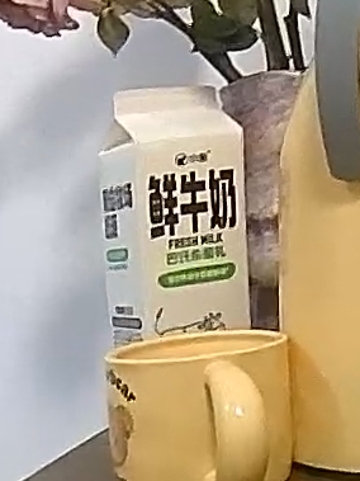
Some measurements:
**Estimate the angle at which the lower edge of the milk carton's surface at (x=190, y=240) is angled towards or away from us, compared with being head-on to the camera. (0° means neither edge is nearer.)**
Towards us by 2 deg.

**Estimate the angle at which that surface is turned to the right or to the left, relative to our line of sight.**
To the right by 22 deg.

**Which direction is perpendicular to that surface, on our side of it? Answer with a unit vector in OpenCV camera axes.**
x=0.36, y=-0.04, z=-0.93

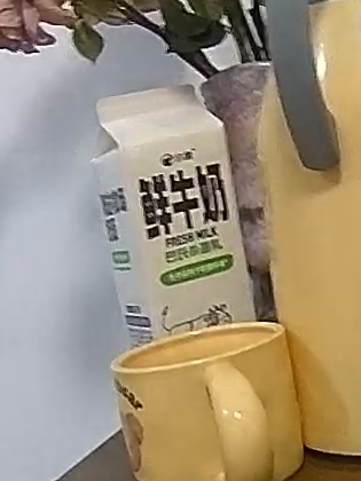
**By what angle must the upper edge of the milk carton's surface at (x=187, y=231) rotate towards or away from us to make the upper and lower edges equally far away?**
Turn it towards us by 4 deg.

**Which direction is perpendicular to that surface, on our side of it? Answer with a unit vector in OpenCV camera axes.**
x=0.31, y=-0.06, z=-0.95

